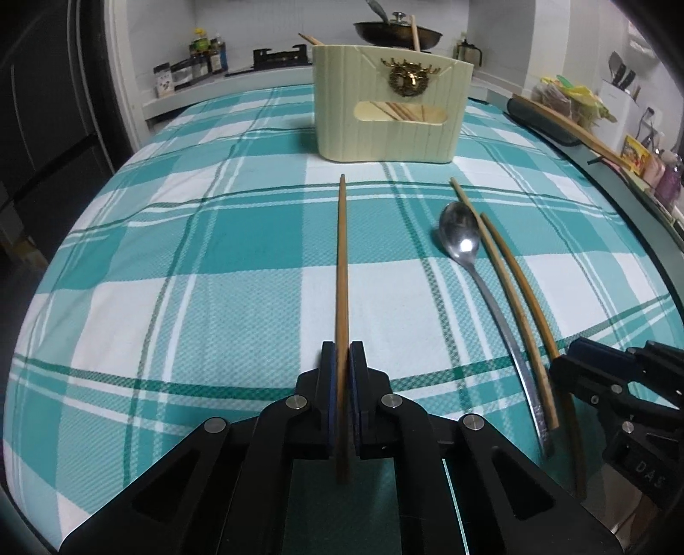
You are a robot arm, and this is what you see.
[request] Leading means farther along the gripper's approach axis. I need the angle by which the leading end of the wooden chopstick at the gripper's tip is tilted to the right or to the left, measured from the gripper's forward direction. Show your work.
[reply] Ends: upper (342, 174); lower (341, 483)
Axis, lower to upper (right, down, forward): [0.00, -0.76, 0.65]
Fingers: [-0.02, -0.25, 0.97]
Result: To the right by 1 degree
